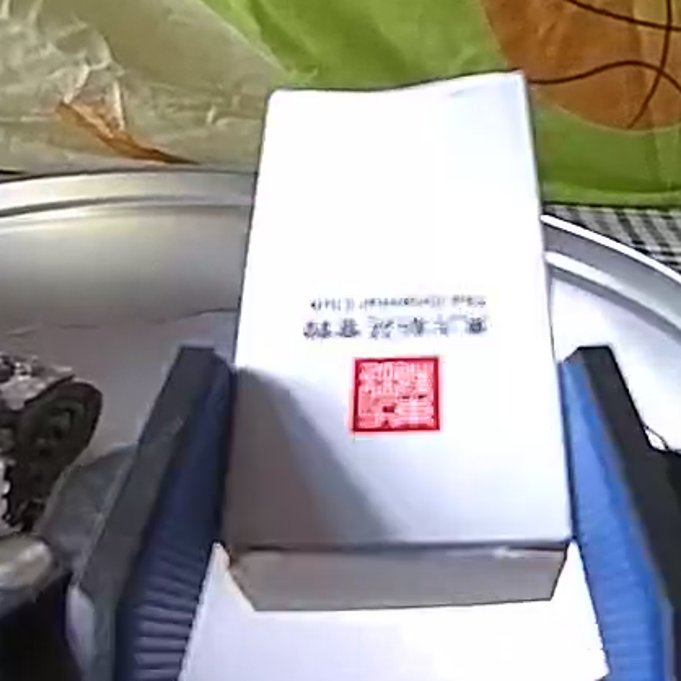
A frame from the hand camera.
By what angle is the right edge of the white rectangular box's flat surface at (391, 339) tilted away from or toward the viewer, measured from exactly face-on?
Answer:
6 deg toward
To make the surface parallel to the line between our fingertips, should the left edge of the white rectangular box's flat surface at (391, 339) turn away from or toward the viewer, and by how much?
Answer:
turn it 6 deg toward the viewer
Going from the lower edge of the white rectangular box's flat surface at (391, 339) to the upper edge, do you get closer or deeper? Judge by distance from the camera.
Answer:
deeper
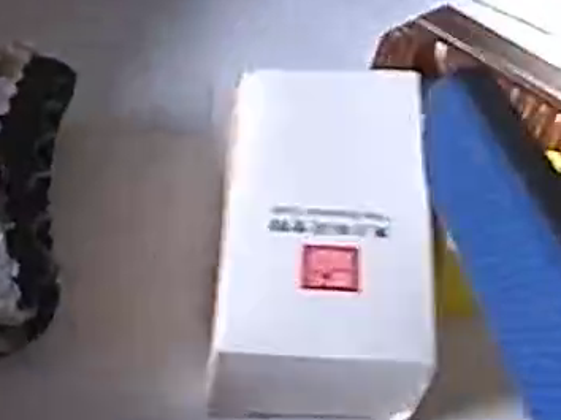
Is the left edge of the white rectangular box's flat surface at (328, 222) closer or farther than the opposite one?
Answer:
closer
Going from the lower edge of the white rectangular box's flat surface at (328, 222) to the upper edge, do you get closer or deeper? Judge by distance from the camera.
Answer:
deeper
